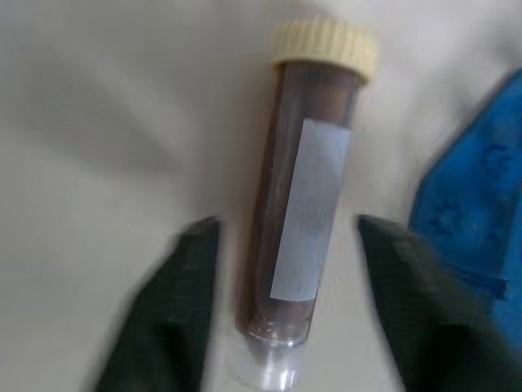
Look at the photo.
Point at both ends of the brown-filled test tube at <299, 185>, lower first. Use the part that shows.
<272, 345> and <326, 18>
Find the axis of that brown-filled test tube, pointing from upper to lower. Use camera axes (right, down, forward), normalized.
[-0.15, 0.98, 0.11]
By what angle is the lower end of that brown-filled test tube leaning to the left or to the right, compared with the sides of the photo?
9° to the left
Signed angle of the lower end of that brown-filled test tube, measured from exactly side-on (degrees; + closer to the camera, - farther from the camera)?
-4
